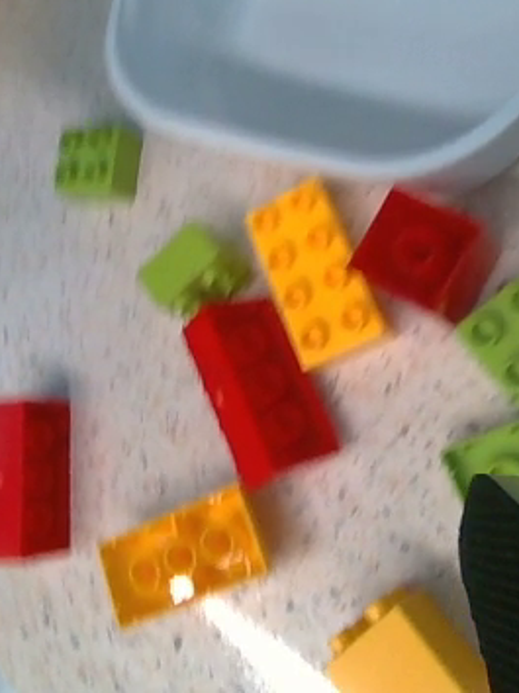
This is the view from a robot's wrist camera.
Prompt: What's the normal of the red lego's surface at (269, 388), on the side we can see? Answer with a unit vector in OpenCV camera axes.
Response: (0.52, -0.48, -0.71)

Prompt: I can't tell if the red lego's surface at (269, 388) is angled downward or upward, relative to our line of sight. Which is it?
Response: upward

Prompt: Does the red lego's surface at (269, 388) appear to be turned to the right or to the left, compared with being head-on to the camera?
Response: to the right

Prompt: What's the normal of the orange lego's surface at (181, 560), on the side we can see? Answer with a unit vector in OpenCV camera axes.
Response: (-0.39, -0.15, -0.91)

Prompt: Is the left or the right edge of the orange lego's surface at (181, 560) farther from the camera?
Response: the left edge

